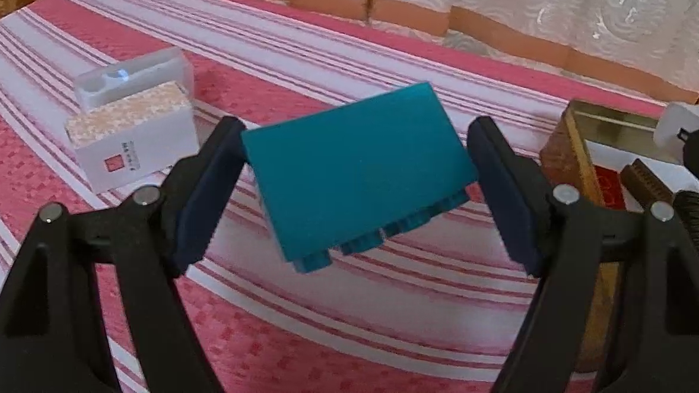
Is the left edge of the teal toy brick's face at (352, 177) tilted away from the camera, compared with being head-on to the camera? no
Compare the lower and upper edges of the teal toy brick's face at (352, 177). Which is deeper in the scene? the upper edge
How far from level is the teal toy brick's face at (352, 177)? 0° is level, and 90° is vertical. 27°
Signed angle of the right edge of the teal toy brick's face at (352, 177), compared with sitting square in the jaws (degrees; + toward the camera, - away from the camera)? -11
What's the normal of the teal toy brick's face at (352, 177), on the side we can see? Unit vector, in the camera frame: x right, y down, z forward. x=0.19, y=-0.18, z=-0.97
